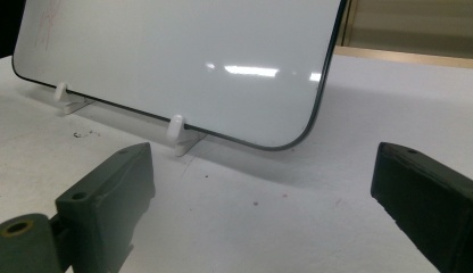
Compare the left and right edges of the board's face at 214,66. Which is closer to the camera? Right
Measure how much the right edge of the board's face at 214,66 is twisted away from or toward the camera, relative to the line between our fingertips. Toward by 23 degrees
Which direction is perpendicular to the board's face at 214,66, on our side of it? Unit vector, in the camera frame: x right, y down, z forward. x=-0.41, y=-0.06, z=-0.91
